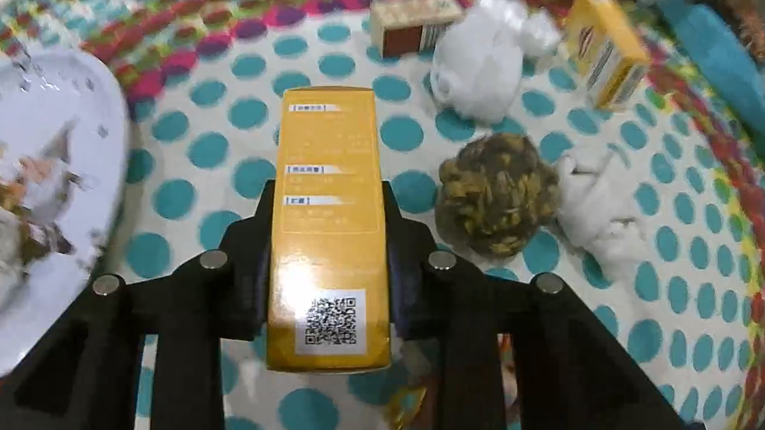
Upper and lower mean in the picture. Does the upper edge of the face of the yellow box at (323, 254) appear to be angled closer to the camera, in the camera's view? No
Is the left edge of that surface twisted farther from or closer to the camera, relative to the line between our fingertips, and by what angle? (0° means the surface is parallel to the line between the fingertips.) Farther from the camera by 2 degrees
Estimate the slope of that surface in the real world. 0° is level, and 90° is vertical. 3 degrees
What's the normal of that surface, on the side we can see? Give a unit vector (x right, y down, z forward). x=0.12, y=-0.36, z=-0.92
